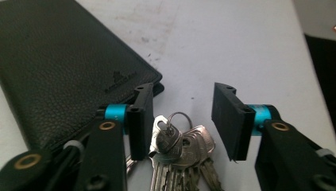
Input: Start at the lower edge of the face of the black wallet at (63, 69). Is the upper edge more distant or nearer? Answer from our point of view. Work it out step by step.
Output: Normal (right, down, forward): x=0.03, y=-0.55, z=-0.83
Result: More distant.
